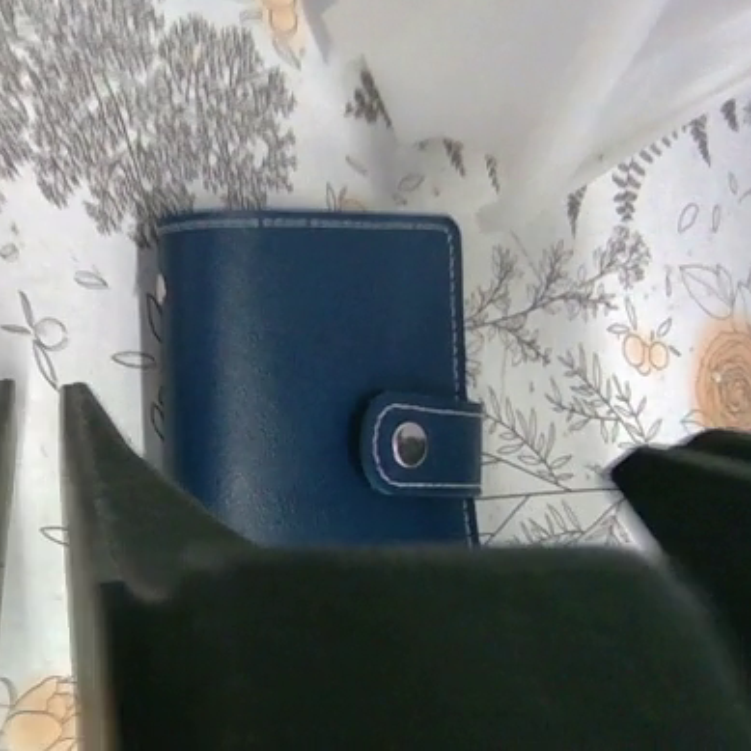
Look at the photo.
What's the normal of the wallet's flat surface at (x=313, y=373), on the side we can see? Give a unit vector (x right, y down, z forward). (0.57, 0.01, -0.82)
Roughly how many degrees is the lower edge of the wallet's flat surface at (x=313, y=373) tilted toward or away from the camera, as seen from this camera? Away by 1°.
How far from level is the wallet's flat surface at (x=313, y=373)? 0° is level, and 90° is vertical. 7°.
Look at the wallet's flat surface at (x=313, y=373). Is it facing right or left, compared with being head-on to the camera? Right.
